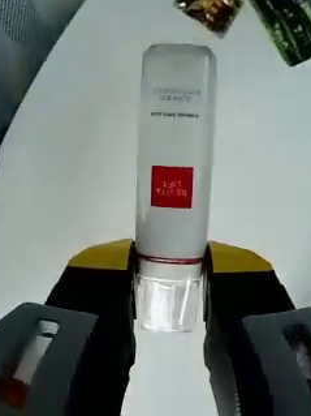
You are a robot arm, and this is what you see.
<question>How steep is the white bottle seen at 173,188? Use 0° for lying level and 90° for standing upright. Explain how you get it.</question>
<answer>Ends: upper 181,44; lower 164,330
Axis, lower to upper (right, down, forward): [0.05, -0.96, -0.27]
Up: [0.20, 0.12, -0.97]
Result: 9 degrees</answer>
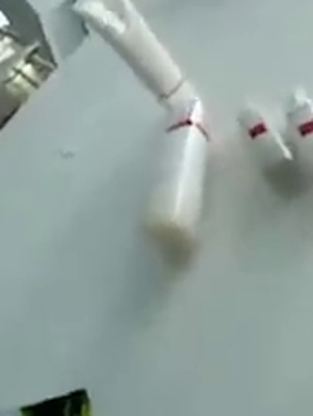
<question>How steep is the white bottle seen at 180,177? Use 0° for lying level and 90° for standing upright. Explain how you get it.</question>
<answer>Ends: lower 169,255; upper 193,99
Axis, upper to lower (right, down, forward): [-0.14, 0.81, -0.58]
Up: [-0.58, -0.58, -0.58]
Result: 3 degrees</answer>
